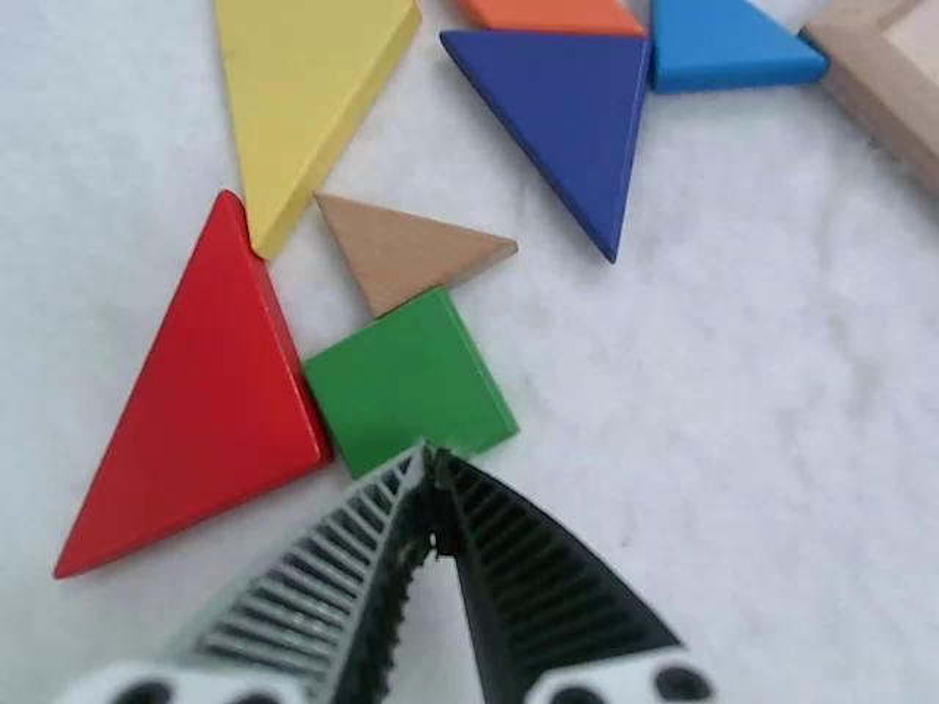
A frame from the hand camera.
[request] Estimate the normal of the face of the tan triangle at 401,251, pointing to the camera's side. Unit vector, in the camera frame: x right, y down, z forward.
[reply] x=-0.12, y=-0.25, z=-0.96
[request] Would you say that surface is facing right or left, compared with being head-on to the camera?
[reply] left
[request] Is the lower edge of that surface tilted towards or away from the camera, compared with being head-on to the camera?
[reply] towards the camera
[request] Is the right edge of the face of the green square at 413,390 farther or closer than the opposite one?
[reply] closer
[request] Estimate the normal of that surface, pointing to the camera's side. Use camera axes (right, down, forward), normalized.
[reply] x=-0.21, y=-0.12, z=-0.97
